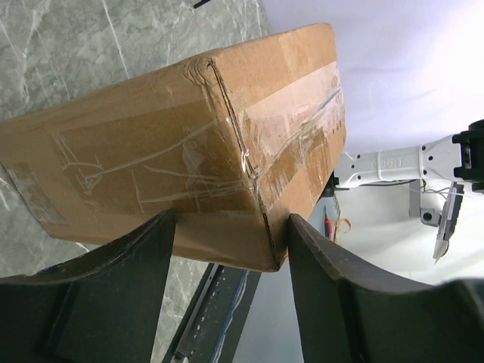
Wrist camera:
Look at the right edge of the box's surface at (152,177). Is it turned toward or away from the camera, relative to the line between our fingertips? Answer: toward the camera
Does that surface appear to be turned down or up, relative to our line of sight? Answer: down
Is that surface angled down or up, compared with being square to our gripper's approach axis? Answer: up
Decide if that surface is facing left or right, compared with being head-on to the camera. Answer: left
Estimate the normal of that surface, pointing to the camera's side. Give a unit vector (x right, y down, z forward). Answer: (-0.46, 0.48, -0.75)
